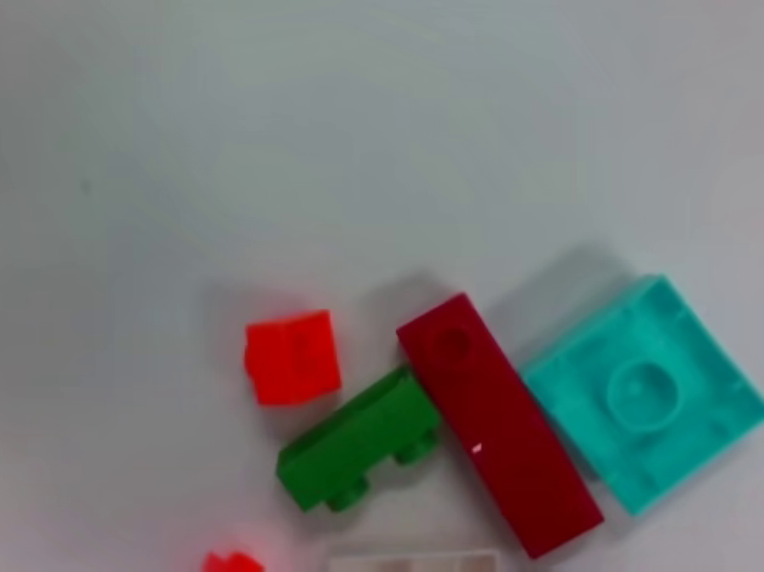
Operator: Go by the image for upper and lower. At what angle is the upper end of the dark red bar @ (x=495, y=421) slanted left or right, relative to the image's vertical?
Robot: 33° left
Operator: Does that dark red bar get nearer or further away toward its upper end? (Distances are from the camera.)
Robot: nearer
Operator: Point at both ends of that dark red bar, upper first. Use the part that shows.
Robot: (x=425, y=313) and (x=572, y=538)
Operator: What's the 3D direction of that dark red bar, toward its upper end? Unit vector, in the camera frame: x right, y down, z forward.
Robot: (-0.54, -0.84, -0.09)
